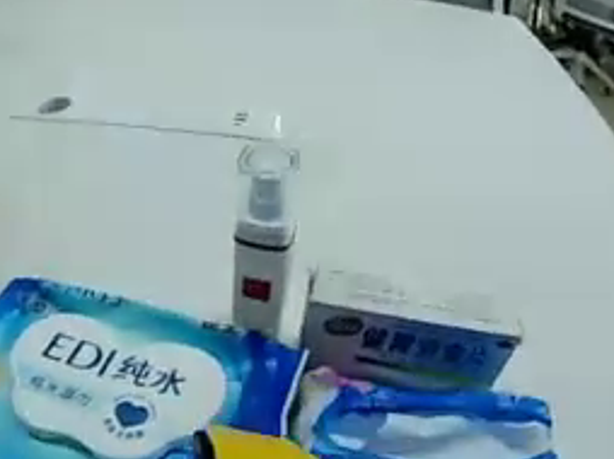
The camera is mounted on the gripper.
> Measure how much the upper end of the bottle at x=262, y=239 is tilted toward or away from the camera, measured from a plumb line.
Away by 7 degrees
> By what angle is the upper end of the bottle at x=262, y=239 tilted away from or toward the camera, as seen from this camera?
Toward by 36 degrees
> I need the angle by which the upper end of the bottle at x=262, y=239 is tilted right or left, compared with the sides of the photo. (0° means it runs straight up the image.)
Right by 4 degrees
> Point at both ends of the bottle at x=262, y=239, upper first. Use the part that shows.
x=266, y=143 and x=253, y=335
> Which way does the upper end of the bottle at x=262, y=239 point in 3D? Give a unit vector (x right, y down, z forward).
[0.10, -0.83, -0.55]
